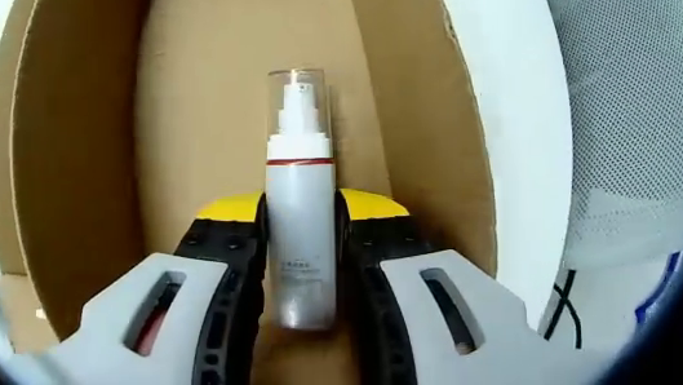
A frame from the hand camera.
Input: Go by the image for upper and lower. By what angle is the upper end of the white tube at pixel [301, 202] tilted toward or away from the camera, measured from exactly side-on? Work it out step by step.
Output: Ends: upper [295, 71]; lower [308, 330]
Axis, lower to upper (right, down, forward): x=-0.07, y=-1.00, z=-0.03
Result: 4° toward.
